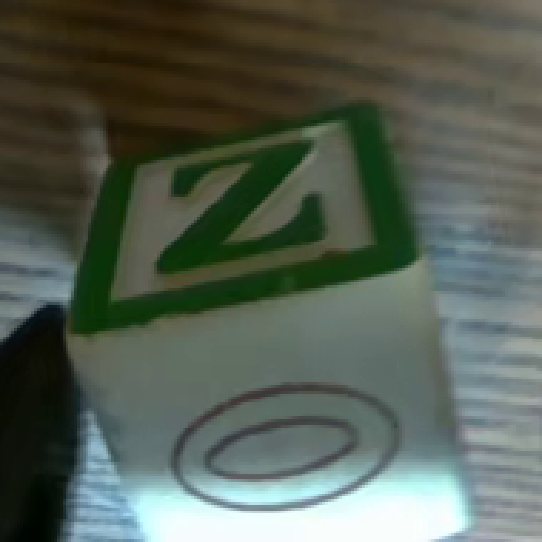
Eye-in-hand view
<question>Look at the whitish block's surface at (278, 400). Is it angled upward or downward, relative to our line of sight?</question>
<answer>Down</answer>
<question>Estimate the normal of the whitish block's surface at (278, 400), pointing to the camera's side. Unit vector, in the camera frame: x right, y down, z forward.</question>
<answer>x=-0.01, y=0.56, z=-0.83</answer>
